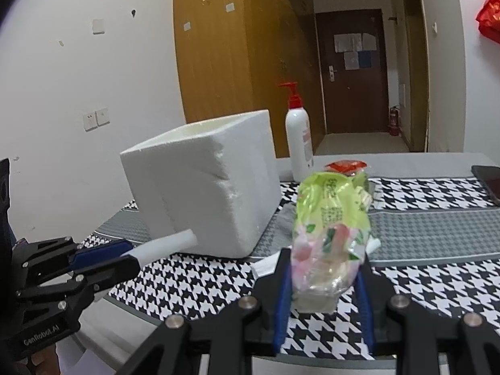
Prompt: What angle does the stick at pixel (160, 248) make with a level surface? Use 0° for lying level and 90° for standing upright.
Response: 6°

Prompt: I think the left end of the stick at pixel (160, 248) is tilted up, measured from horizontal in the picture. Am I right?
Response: nope

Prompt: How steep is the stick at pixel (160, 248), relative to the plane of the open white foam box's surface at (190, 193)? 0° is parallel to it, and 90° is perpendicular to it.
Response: 45°

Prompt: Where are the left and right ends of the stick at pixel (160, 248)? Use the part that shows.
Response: (126, 260) and (196, 236)

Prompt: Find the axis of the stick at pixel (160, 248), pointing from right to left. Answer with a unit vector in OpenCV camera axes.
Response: (-0.91, 0.25, -0.33)

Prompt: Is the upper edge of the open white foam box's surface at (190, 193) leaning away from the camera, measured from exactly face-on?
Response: nope

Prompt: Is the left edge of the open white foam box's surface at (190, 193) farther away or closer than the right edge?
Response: farther away

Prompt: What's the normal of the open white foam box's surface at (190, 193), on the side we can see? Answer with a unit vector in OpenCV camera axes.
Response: (-0.36, 0.42, -0.83)

